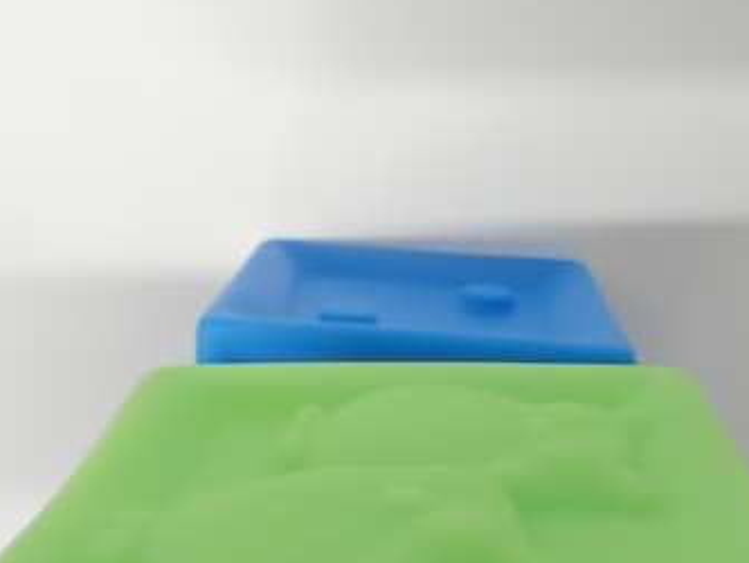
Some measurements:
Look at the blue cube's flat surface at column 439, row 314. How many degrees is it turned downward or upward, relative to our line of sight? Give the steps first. Normal (right, down, forward): x=0.05, y=-0.97, z=-0.25
Result: 74° up
